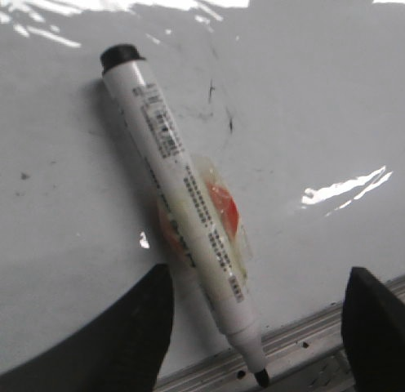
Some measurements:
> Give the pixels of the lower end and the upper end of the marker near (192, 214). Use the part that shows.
(268, 384) and (116, 45)
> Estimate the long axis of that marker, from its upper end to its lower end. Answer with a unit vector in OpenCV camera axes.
[0.40, 0.91, 0.12]
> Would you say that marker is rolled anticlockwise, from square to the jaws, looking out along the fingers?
yes
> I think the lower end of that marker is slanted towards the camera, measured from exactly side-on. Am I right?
no
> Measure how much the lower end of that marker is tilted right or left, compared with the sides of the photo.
24° right
